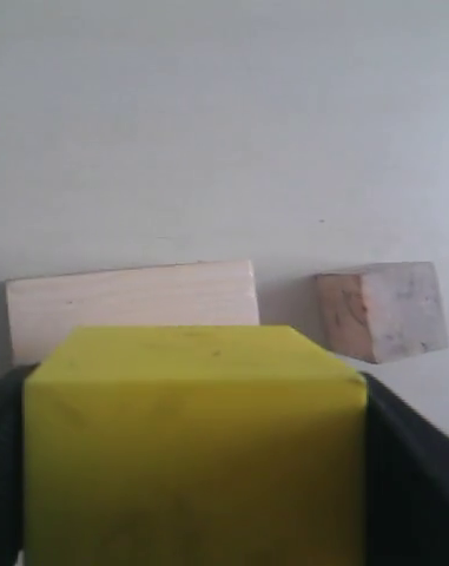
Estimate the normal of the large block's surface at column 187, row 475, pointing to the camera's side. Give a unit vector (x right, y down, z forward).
x=0.13, y=0.00, z=-0.99
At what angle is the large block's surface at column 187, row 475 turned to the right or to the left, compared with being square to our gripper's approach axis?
To the right by 5°
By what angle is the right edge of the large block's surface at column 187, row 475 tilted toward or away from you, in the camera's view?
Away from me by 4°
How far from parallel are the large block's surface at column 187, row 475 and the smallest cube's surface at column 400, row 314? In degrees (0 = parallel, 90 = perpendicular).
12°
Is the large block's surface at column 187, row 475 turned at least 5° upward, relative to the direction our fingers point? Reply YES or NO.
YES
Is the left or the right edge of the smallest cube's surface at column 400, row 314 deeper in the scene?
The right edge
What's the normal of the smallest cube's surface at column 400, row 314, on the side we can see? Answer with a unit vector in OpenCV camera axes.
x=0.33, y=-0.01, z=-0.94
